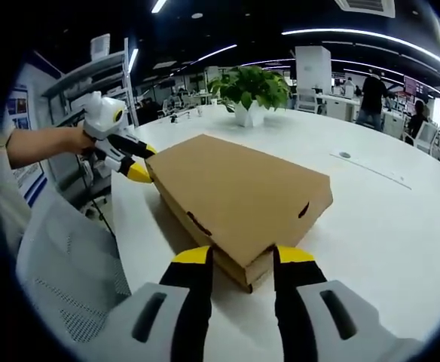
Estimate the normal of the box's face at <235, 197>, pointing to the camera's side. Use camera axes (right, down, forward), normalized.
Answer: x=-0.18, y=-0.81, z=-0.56
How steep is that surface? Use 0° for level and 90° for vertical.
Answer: 1 degree
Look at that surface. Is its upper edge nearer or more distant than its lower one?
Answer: more distant
